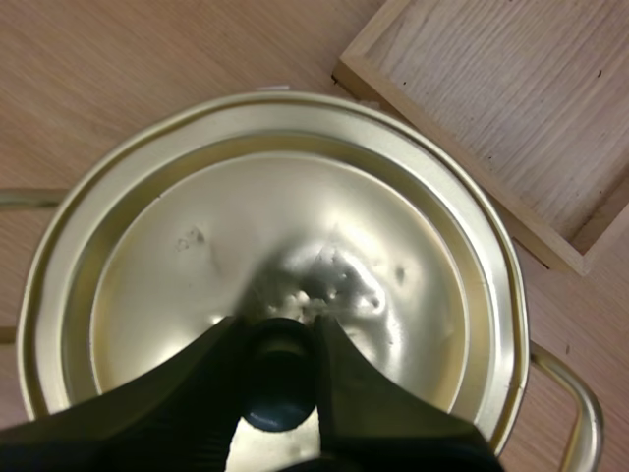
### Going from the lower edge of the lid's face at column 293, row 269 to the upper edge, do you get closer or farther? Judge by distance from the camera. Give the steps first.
Normal (right, down, forward): (0.03, 0.11, -0.99)
Result: closer

